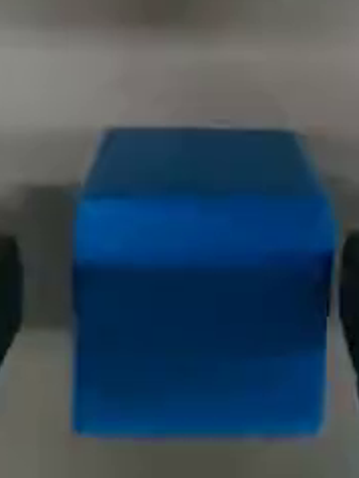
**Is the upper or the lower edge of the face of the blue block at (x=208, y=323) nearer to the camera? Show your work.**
Normal (right, down, forward): [-0.02, 0.37, -0.93]
Result: Upper.

